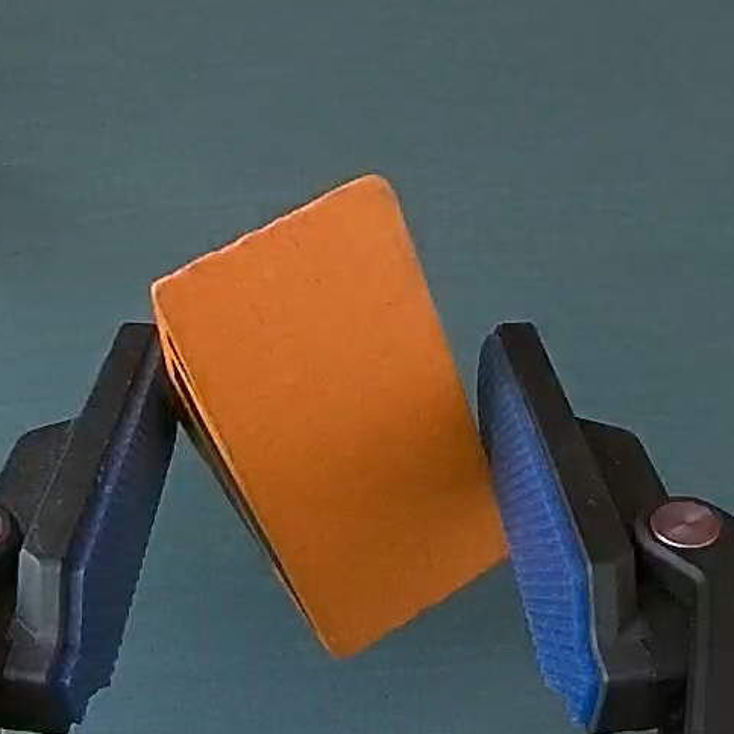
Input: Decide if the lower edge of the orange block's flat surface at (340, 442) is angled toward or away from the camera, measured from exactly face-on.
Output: away
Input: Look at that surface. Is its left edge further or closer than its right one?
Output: closer
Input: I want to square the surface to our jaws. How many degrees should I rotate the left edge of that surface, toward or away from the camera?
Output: turn it 22 deg away from the camera
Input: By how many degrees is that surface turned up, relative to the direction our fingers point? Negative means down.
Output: 10
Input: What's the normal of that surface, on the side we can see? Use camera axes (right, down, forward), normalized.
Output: [0.41, 0.33, -0.85]
